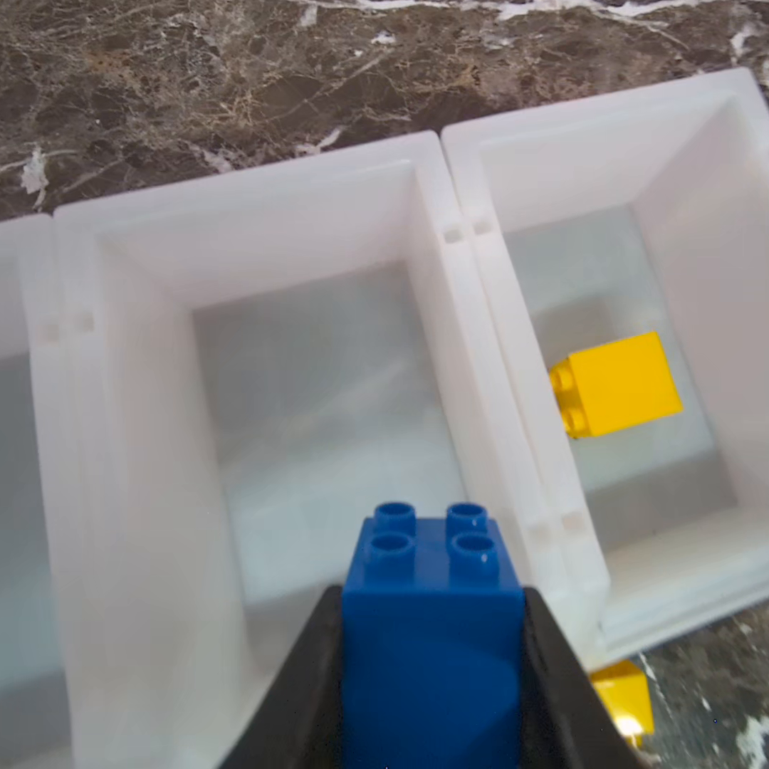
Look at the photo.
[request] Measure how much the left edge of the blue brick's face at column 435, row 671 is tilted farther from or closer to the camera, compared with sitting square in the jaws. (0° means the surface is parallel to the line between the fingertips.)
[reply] 0 degrees
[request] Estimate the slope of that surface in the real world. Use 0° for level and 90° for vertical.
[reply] 13 degrees
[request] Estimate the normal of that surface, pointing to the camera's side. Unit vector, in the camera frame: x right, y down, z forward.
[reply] x=-0.09, y=0.06, z=-0.99
